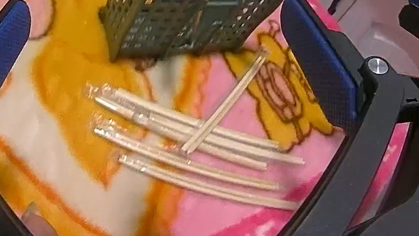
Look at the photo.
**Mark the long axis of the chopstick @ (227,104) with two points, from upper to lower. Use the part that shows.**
(265,53) and (184,151)

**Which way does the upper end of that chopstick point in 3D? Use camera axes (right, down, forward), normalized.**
(0.49, -0.60, 0.64)

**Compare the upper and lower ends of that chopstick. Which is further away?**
upper

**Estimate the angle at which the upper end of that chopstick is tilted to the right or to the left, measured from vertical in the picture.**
right by 40 degrees

